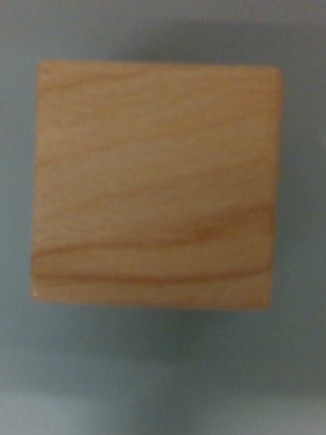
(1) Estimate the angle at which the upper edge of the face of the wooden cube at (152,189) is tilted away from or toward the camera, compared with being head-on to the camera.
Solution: away from the camera by 3 degrees
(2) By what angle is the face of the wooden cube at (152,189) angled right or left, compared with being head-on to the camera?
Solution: right by 1 degree
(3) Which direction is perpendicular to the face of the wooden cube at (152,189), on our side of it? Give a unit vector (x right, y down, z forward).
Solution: (0.04, 0.00, -1.00)
